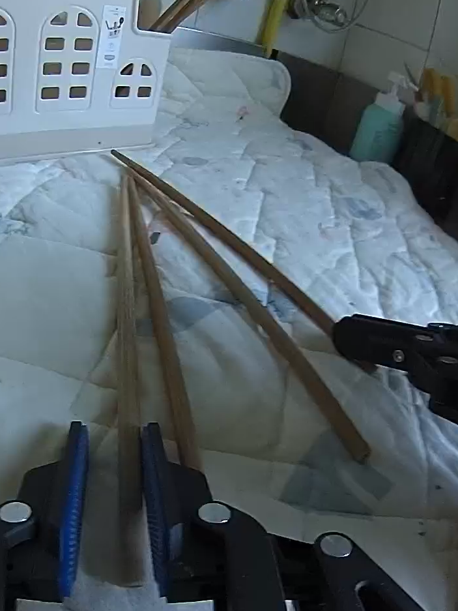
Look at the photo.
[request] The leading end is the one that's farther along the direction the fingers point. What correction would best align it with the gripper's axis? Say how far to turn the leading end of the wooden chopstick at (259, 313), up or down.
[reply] Turn it down by 33°
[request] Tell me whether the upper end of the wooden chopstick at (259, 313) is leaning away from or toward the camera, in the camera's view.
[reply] Away from the camera
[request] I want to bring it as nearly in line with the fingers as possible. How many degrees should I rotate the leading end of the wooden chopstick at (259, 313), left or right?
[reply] Turn it right by 24°
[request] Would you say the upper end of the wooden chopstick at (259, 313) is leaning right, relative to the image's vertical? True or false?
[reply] False
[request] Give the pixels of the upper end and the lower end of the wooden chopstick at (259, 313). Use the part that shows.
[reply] (137, 177) and (366, 459)
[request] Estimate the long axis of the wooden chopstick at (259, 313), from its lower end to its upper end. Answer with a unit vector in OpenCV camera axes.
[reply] [-0.52, -0.66, 0.54]
